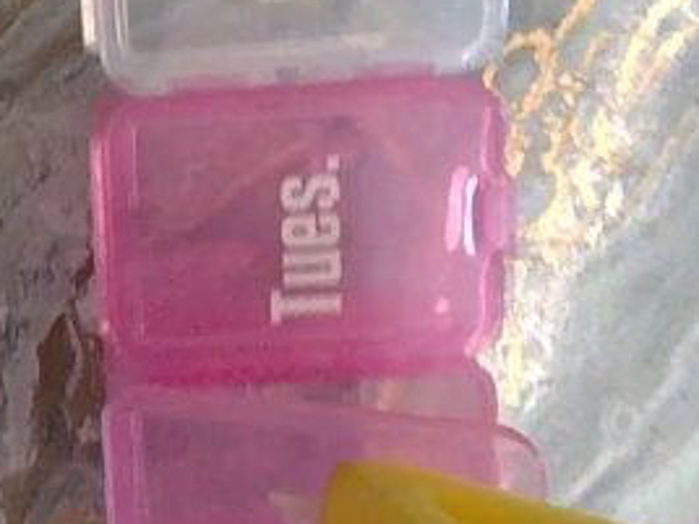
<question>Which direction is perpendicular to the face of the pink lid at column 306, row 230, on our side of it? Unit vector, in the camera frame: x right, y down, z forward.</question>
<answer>(0.29, 0.26, -0.92)</answer>
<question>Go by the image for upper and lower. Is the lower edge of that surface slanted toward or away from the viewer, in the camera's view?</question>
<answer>away</answer>
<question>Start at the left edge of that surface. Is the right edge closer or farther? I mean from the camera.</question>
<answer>farther</answer>
